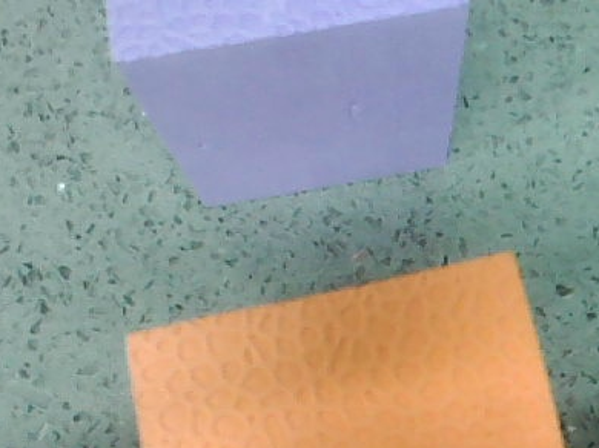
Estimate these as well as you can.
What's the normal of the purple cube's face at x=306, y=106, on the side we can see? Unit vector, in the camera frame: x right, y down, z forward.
[0.14, 0.91, -0.39]
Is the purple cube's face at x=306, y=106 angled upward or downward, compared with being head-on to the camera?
Down
